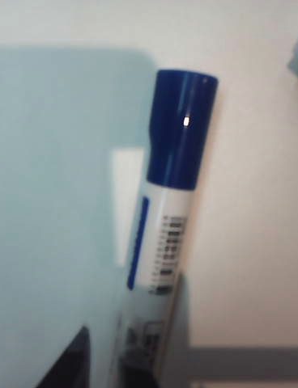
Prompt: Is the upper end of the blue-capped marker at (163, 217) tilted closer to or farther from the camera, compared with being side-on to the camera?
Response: Closer.

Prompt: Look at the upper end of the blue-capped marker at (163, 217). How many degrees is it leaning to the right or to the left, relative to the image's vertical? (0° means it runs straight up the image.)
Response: Right by 11°.

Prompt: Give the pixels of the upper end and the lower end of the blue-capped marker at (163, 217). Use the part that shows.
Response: (191, 71) and (135, 369)

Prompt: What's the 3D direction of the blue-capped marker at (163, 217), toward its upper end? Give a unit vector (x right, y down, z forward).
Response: (0.17, -0.97, -0.17)

